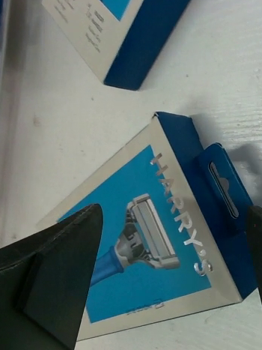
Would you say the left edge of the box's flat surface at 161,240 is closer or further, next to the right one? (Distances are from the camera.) Further.
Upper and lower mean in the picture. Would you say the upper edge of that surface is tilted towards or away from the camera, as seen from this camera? Towards.
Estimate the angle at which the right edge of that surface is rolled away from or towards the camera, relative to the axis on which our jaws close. 40 deg towards.
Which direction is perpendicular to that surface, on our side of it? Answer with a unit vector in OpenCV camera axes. [-0.74, 0.08, -0.67]
